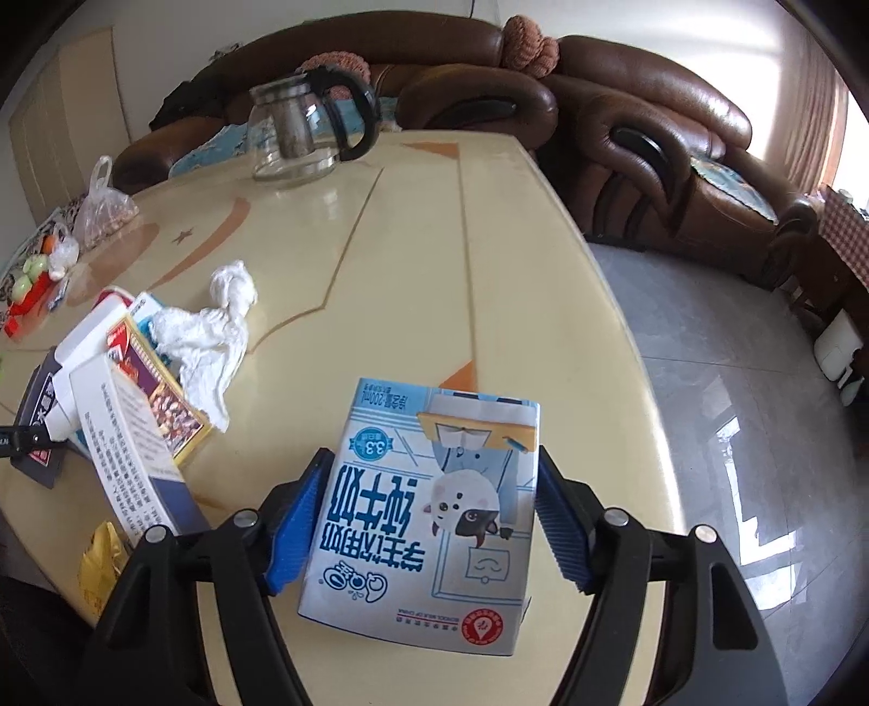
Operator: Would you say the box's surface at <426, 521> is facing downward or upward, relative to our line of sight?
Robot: Up.
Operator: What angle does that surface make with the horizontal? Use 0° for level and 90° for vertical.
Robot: 3°.
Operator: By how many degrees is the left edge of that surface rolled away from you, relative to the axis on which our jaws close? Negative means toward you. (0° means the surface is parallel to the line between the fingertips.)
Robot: 3
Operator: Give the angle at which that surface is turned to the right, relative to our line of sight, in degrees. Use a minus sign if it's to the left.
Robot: -4
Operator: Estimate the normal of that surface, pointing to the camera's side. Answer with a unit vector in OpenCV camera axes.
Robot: [-0.04, -0.62, -0.79]
